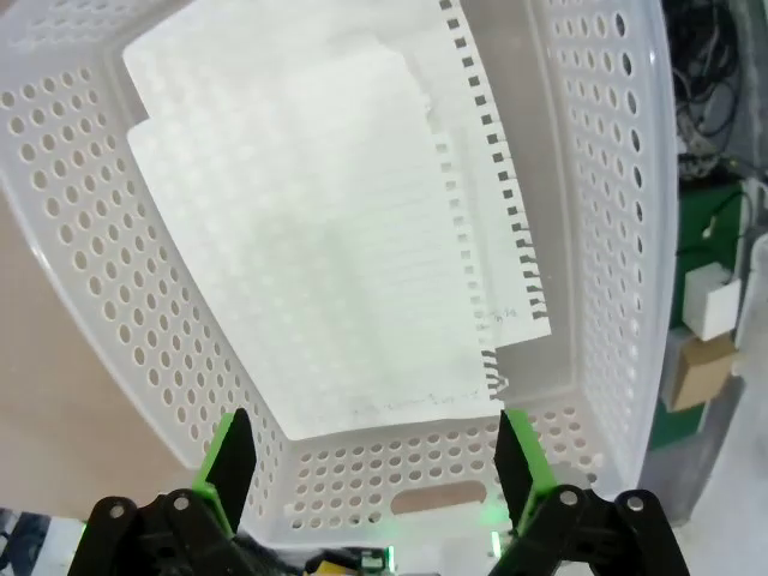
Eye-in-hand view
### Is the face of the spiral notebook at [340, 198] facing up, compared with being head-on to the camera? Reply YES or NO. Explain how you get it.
Normal (right, down, forward): [-0.03, 0.52, -0.85]
Result: NO

